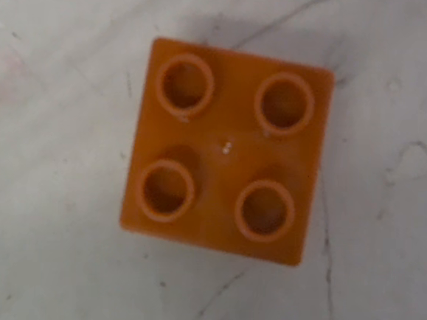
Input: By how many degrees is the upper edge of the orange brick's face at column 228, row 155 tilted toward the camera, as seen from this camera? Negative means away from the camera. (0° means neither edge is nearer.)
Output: -6
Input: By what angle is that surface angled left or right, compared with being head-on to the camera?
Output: 1 degree left
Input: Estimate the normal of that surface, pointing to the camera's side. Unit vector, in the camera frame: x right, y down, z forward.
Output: [-0.05, -0.09, -0.99]
